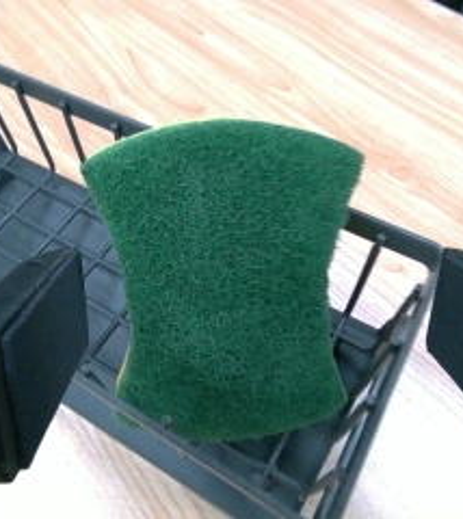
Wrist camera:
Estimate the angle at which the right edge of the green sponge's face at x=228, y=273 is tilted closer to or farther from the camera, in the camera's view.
Farther by 6 deg.
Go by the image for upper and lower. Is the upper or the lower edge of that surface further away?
Lower.
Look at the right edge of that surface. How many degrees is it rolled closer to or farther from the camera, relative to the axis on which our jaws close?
Farther by 5 deg.
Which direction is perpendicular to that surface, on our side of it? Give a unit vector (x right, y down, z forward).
x=0.11, y=0.30, z=-0.95
